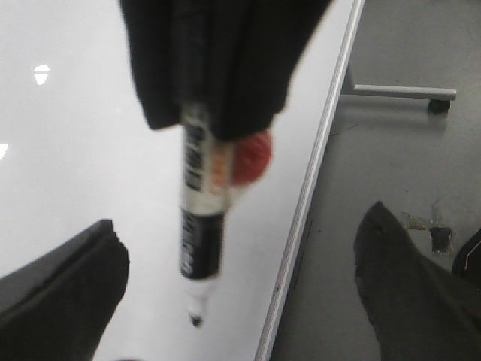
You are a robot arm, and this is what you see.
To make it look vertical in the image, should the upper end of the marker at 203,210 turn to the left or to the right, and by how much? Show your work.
Ends: upper 208,103; lower 198,326
Result: Turn it left by 2 degrees.
